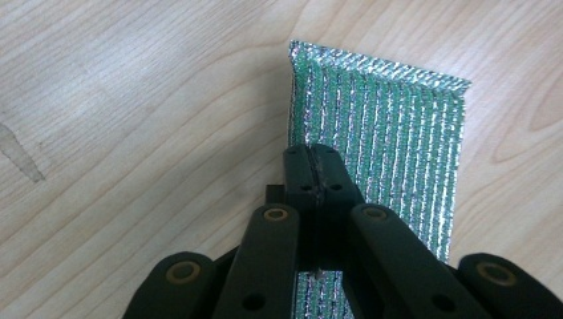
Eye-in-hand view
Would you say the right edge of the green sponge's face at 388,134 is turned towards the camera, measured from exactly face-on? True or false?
false
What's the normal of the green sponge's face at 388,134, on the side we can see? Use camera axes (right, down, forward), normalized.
(0.12, 0.07, -0.99)
